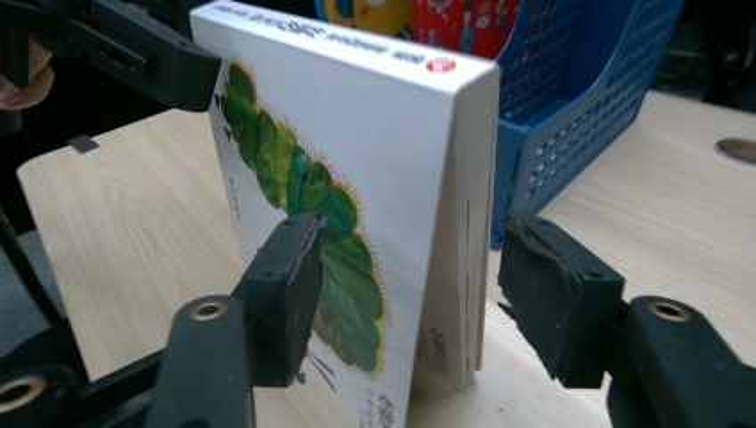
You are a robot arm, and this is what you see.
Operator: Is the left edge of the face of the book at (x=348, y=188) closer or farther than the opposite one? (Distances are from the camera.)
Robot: farther
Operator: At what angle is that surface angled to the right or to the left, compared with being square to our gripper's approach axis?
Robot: 44 degrees left
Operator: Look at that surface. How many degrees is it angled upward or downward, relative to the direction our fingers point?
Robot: 12 degrees down
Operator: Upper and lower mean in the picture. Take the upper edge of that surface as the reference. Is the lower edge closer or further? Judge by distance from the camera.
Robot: further
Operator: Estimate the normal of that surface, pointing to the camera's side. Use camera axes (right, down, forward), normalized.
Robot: (-0.68, 0.36, -0.64)
